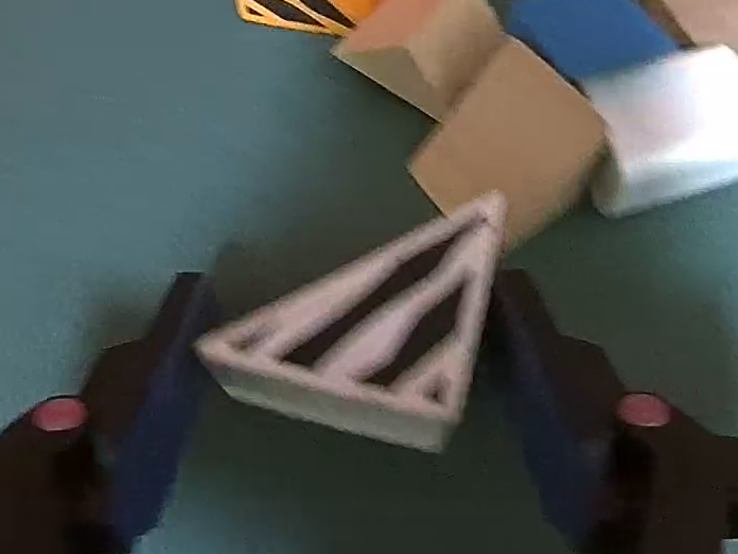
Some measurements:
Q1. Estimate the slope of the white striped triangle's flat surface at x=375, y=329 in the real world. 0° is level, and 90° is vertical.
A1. 8 degrees

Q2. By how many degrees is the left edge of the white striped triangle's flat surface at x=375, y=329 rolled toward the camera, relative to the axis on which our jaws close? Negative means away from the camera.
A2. -4

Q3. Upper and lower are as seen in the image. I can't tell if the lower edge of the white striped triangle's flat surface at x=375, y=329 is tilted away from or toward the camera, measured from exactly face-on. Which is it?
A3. toward

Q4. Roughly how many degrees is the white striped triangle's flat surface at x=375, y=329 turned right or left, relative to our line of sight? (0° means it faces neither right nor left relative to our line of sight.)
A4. left by 2 degrees

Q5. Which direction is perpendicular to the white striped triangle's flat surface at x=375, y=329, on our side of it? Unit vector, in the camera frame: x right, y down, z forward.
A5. [-0.03, -0.53, -0.85]

